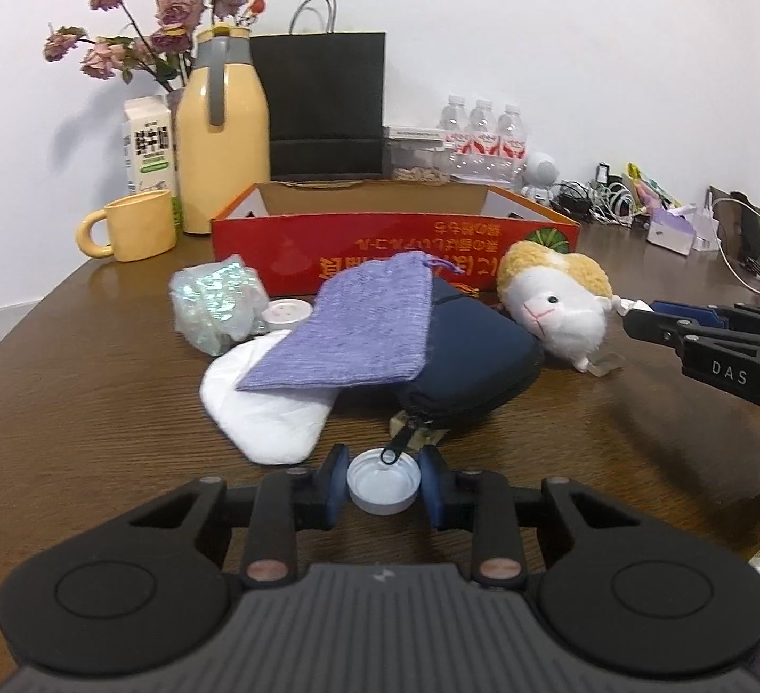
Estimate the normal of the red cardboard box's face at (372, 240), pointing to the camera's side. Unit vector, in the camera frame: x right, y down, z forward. [0.14, 0.55, -0.82]
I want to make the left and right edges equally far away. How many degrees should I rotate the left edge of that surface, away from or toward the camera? turn it 8° away from the camera
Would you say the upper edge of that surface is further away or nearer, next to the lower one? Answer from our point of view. nearer
